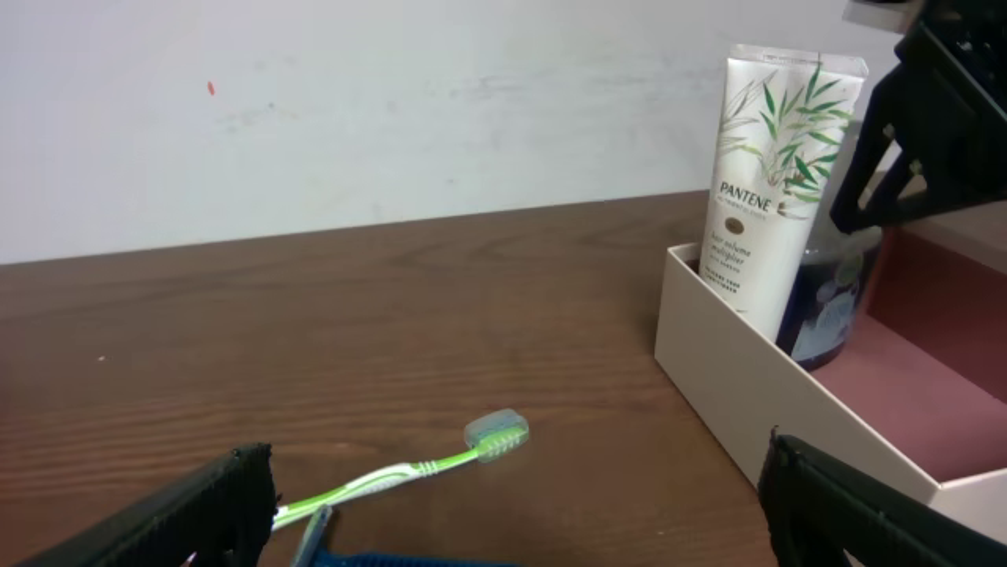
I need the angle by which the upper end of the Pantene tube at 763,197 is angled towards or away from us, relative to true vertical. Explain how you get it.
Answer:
Ends: upper 794,46; lower 735,331
Axis, lower to upper (right, down, forward): (-0.03, -0.89, -0.46)
Up: (-0.05, -0.85, -0.52)
Result: Away by 4 degrees
